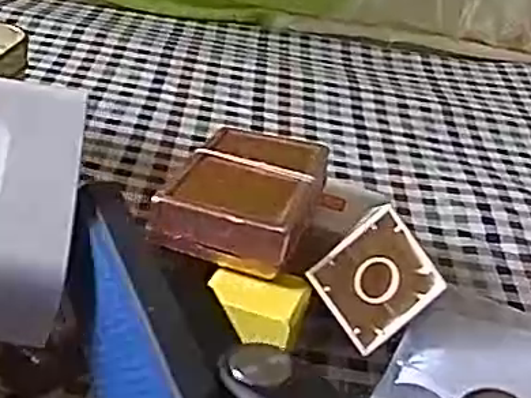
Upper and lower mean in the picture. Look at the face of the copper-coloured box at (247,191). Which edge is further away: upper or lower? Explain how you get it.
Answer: Normal (right, down, forward): [0.15, -0.90, -0.42]
Result: Upper
